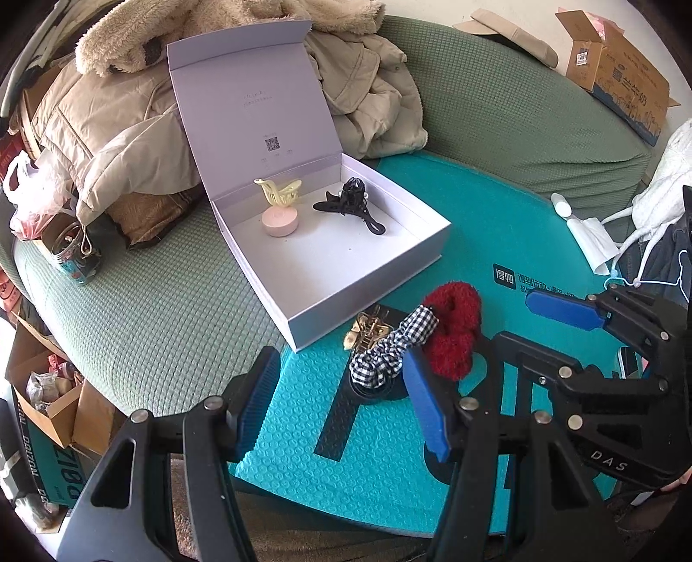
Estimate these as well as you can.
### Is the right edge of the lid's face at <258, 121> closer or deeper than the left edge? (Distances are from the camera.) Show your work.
Normal (right, down, forward): x=0.51, y=0.20, z=-0.83
Result: deeper

